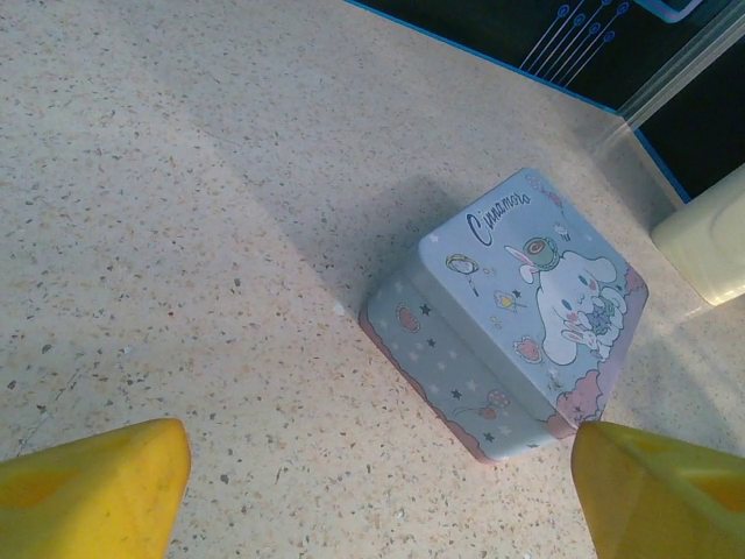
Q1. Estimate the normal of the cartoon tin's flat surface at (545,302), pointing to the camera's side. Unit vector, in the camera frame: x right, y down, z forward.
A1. x=0.46, y=-0.53, z=-0.72

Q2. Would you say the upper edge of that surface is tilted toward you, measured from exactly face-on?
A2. no

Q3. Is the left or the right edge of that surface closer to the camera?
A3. the left edge

